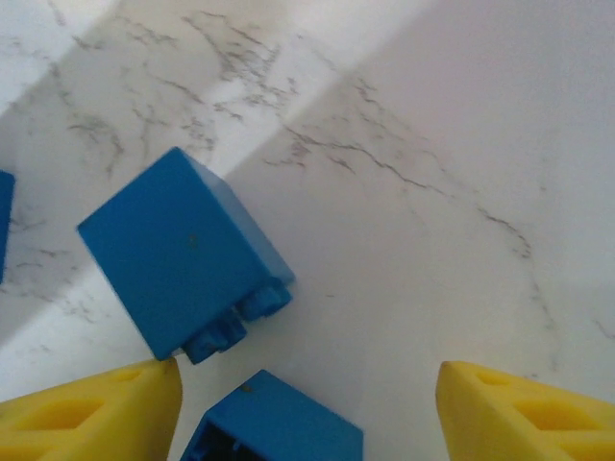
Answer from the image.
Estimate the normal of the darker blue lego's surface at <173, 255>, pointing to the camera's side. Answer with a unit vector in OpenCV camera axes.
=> (-0.15, -0.15, -0.98)
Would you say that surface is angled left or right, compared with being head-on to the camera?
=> Left.
